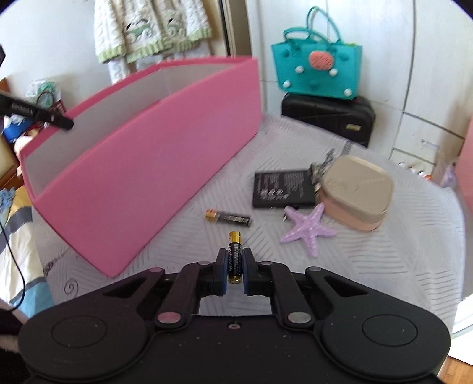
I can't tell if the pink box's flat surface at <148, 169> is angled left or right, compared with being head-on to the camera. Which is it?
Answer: Right.
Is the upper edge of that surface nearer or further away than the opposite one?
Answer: Nearer.
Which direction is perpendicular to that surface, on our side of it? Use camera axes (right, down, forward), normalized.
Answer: (0.83, 0.35, -0.44)
